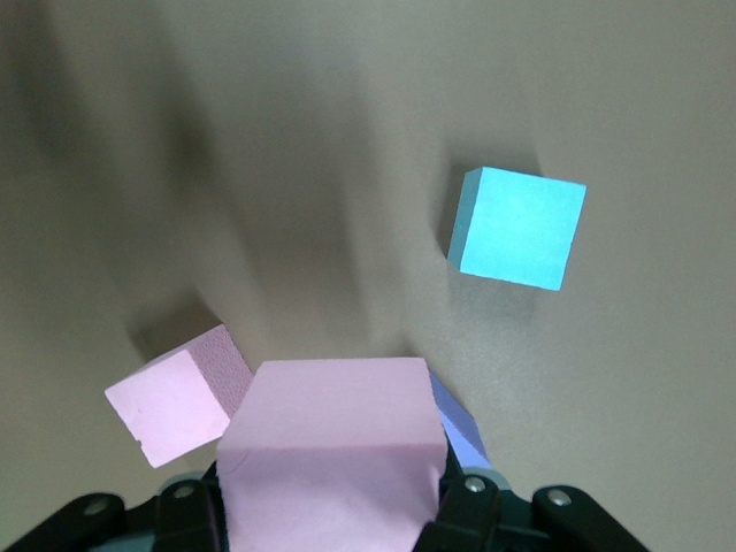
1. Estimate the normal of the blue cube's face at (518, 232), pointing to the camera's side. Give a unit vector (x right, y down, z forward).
(-0.06, 0.15, -0.99)
